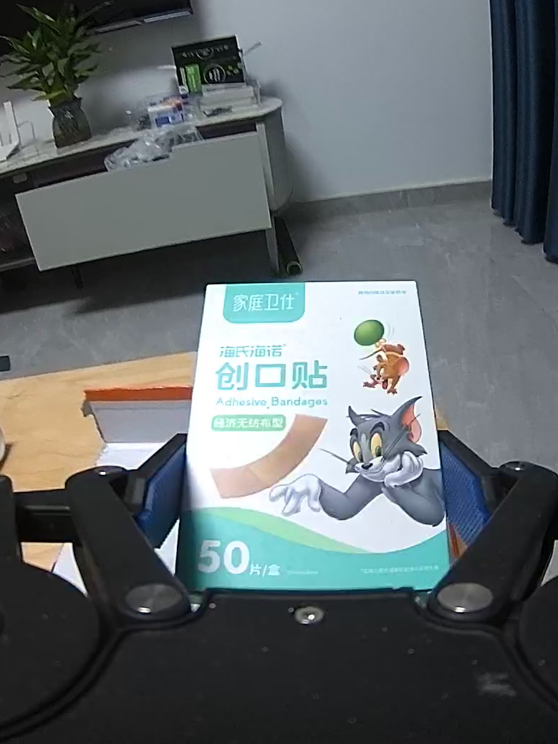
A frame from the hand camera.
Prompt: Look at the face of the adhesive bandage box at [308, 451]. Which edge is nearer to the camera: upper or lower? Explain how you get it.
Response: Normal (right, down, forward): x=-0.08, y=-0.51, z=-0.85
Result: lower

